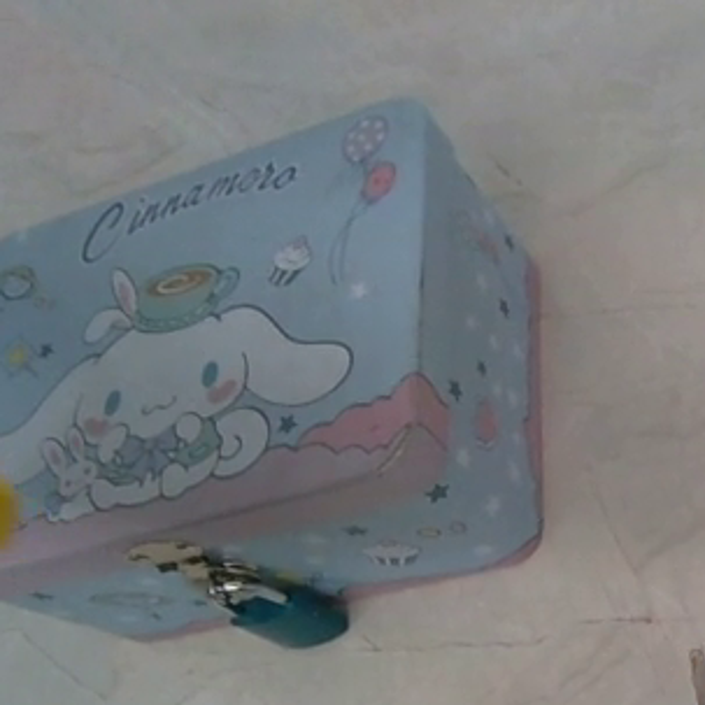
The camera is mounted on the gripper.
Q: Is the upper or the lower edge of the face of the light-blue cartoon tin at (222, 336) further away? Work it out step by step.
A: Normal (right, down, forward): [-0.59, -0.48, -0.65]
Result: upper
